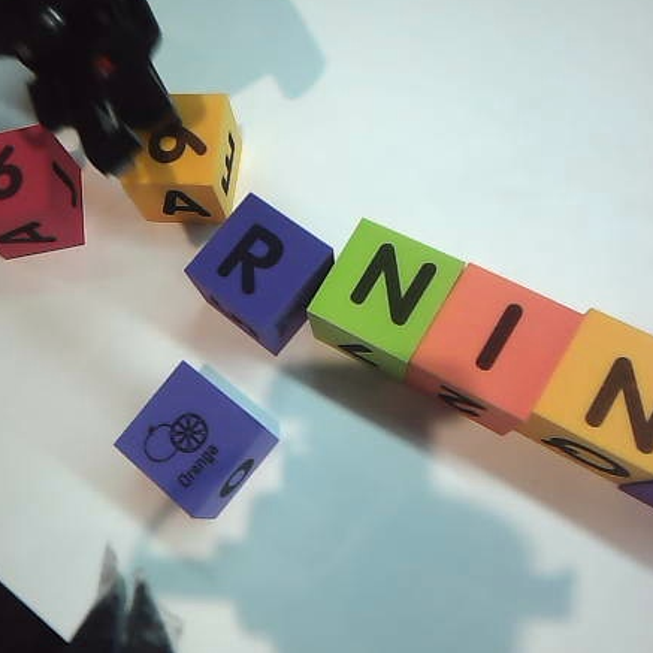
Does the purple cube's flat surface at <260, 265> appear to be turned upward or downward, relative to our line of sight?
up
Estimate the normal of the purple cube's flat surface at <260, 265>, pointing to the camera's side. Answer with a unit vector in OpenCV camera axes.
(-0.06, -0.22, -0.97)
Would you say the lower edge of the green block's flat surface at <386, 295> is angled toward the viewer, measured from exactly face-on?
yep
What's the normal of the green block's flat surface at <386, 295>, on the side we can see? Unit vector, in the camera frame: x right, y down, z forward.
(-0.06, -0.26, -0.96)
